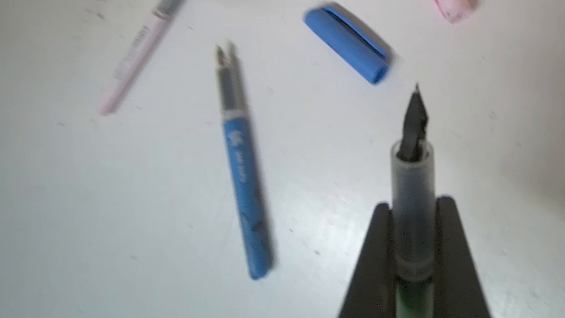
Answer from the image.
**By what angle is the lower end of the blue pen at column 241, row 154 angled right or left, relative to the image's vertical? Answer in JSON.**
{"direction": "right", "degrees": 10}

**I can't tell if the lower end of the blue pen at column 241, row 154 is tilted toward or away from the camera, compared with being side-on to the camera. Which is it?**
toward

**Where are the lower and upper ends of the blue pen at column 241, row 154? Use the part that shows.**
column 262, row 277 and column 222, row 45

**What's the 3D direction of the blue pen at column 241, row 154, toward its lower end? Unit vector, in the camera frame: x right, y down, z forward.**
(0.26, 0.95, -0.15)

